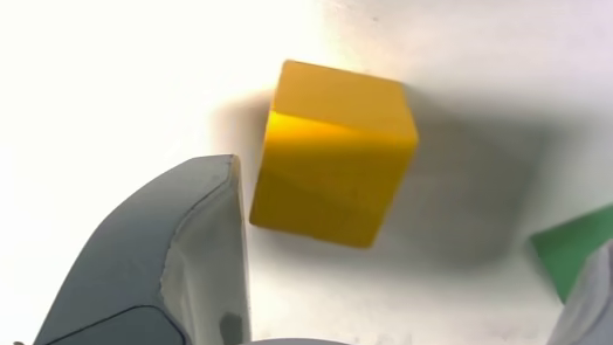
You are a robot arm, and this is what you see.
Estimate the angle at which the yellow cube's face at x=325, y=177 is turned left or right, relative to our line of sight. 0 degrees.
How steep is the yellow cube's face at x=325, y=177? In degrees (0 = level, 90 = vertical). 1 degree.
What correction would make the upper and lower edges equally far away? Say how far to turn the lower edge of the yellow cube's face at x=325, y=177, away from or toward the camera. Turn it 33 degrees toward the camera.
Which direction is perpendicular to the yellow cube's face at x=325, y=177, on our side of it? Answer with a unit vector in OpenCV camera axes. [-0.04, 0.54, -0.84]
